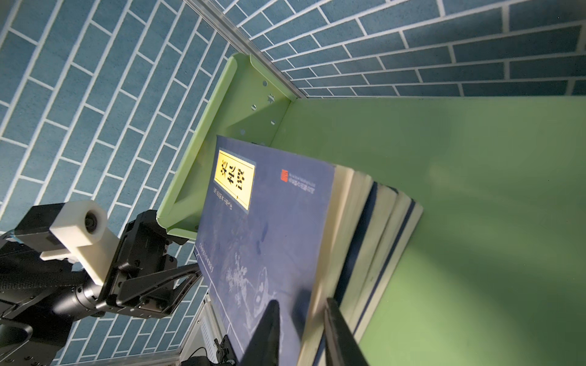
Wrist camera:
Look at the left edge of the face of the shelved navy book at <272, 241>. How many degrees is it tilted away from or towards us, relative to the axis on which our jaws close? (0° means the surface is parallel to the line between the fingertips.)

away by 52°

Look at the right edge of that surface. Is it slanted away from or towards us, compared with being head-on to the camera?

towards

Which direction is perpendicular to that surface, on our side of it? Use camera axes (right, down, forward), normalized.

(-0.79, -0.16, -0.59)

